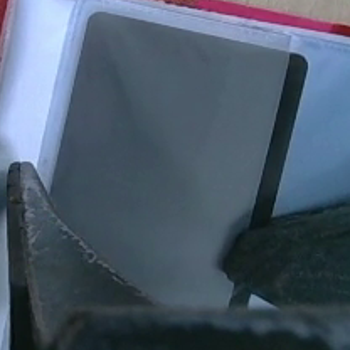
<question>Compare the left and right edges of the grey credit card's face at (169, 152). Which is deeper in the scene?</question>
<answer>right</answer>
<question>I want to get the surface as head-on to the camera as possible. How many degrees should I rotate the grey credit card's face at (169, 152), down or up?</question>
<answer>turn it 10 degrees up</answer>
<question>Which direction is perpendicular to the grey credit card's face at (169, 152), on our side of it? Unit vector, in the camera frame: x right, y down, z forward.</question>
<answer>(0.44, 0.19, -0.88)</answer>
